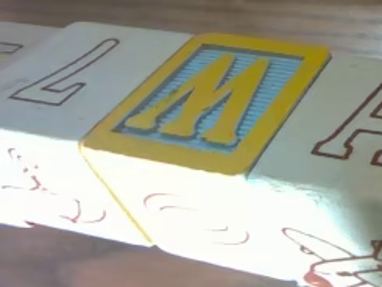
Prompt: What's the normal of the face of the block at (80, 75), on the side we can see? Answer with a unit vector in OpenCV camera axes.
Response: x=-0.41, y=-0.65, z=-0.64

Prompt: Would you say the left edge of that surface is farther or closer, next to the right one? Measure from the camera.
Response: farther

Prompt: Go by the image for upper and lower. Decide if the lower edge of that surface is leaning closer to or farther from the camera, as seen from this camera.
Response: closer

